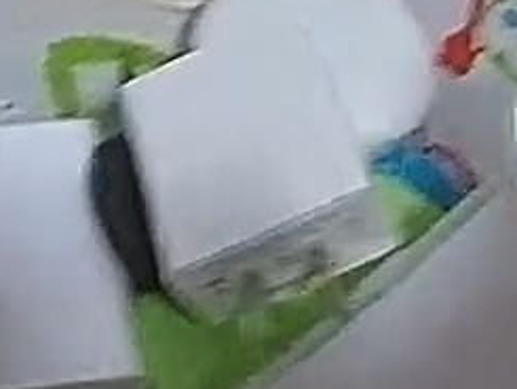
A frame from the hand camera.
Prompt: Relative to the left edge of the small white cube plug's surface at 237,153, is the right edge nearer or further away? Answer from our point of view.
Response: Nearer.

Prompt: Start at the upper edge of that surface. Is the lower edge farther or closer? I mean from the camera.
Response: Closer.

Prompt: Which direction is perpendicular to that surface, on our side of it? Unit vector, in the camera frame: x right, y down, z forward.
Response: [-0.29, -0.46, -0.84]

